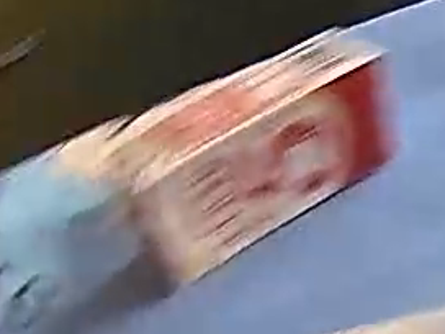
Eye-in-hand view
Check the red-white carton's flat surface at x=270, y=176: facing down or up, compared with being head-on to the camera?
Down.

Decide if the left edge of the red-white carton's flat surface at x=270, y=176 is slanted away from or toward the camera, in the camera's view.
Toward.

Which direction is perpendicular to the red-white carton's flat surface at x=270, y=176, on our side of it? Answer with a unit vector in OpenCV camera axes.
(0.49, 0.37, -0.79)

